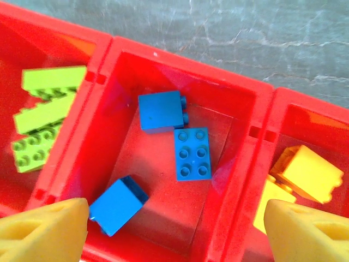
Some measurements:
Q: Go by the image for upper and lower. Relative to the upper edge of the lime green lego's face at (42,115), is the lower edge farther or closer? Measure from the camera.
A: closer
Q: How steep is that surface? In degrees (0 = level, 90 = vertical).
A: 4 deg
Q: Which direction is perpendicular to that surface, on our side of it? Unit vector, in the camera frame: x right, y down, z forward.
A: (-0.06, -0.09, -0.99)
